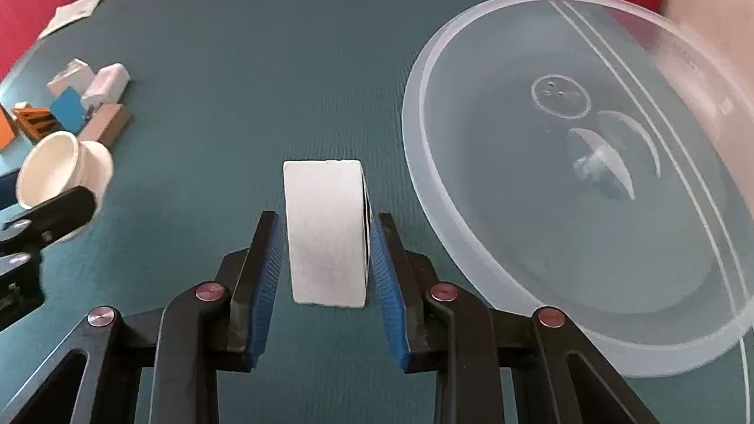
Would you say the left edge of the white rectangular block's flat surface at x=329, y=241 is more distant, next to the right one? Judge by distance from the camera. yes
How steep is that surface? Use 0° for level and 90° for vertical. 42 degrees
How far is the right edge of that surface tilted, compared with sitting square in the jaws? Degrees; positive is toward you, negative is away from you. 13
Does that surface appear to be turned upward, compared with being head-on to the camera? no
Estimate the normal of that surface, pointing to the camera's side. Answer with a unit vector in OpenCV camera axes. [-0.08, 0.21, -0.98]
